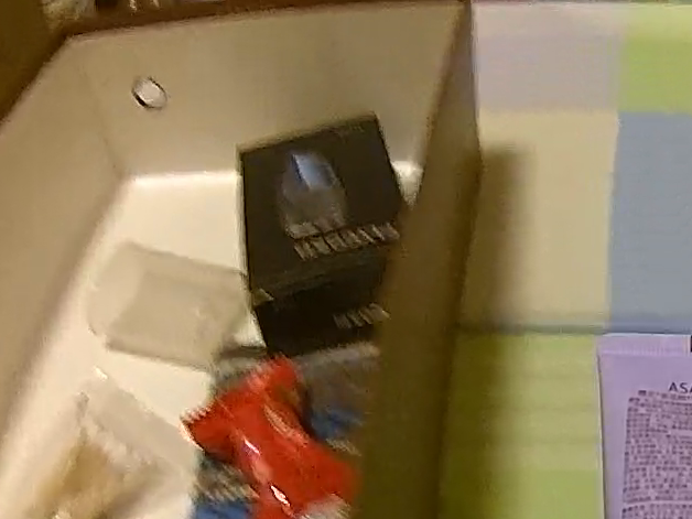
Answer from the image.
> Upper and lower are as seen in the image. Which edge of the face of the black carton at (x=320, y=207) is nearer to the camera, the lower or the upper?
Lower
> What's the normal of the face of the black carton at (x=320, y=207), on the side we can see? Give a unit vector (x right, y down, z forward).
[-0.20, -0.76, -0.62]
